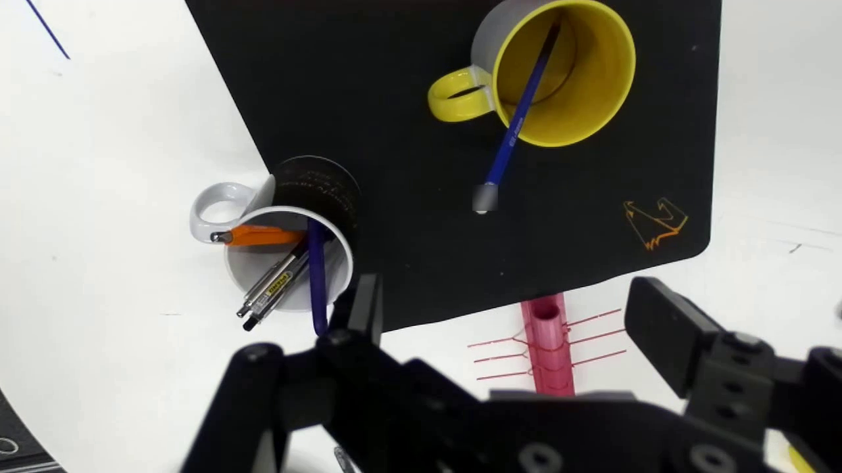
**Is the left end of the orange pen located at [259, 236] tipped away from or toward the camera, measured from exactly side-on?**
Toward

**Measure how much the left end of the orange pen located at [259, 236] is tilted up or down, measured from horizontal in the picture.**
Up by 1 deg

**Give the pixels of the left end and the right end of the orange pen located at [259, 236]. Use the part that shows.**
[210, 235] and [304, 236]

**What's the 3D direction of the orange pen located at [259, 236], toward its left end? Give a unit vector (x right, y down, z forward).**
[-0.41, -0.01, -0.91]

